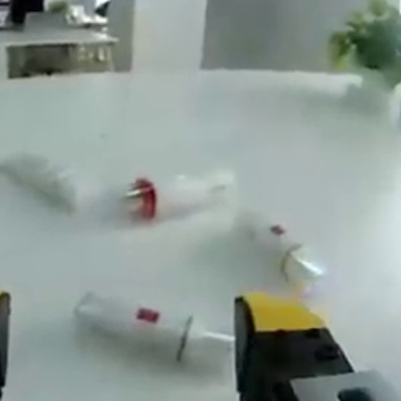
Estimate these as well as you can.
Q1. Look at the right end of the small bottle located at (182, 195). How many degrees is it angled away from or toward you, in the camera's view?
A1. away by 31 degrees

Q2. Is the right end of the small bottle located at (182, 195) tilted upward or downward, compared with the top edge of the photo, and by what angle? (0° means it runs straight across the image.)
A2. up by 10 degrees

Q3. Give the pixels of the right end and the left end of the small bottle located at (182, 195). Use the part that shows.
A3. (236, 185) and (127, 204)

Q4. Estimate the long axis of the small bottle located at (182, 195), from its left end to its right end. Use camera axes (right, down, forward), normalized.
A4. x=0.83, y=-0.16, z=0.54

